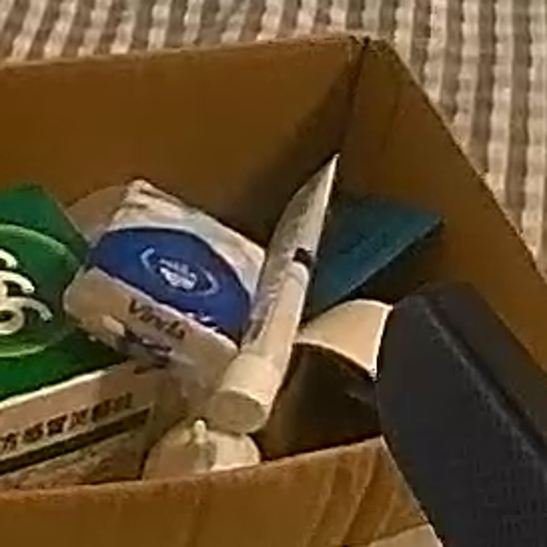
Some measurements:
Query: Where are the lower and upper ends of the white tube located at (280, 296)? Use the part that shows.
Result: (233, 436) and (324, 153)
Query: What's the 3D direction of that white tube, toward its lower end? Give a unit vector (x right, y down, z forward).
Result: (-0.22, 0.69, -0.69)
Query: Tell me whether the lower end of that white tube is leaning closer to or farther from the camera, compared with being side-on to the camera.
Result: closer
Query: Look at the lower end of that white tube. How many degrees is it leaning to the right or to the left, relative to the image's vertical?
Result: left by 18 degrees
